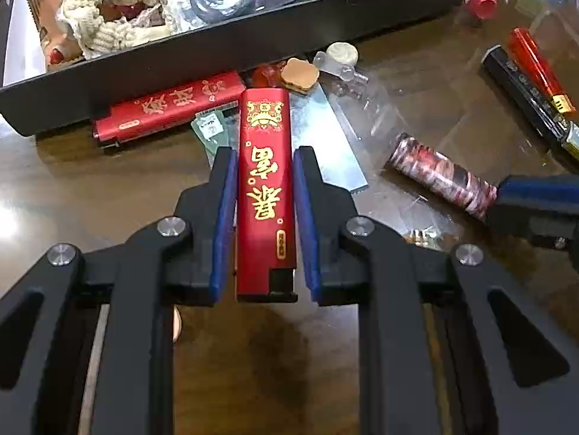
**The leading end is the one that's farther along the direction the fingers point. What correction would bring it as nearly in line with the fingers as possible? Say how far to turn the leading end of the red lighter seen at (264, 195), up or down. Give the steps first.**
Ends: upper (262, 88); lower (266, 302)
Axis, lower to upper (right, down, forward): [-0.04, -0.98, 0.21]
Fingers: [-0.07, -0.64, 0.77]
Result: turn it 38° down

